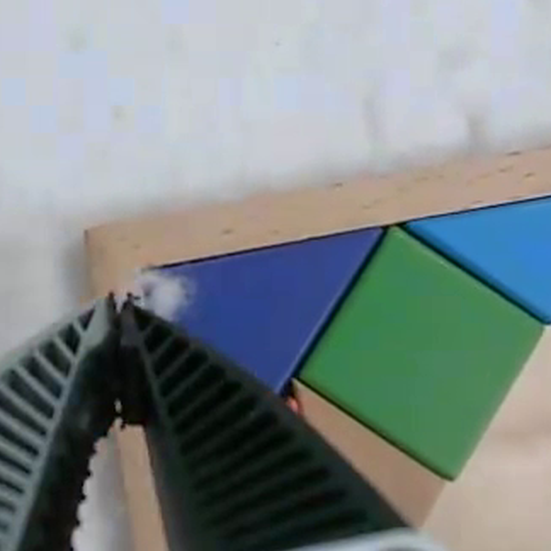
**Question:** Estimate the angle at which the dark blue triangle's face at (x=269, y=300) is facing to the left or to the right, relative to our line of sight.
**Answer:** Right by 8 degrees

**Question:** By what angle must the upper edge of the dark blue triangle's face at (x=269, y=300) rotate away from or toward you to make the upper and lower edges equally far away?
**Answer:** Turn it toward me by 1 degree

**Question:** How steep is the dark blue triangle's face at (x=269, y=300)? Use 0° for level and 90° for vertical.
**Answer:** 2 degrees

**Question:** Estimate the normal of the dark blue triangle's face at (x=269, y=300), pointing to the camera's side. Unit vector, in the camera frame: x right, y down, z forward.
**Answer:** [0.15, -0.05, -0.99]

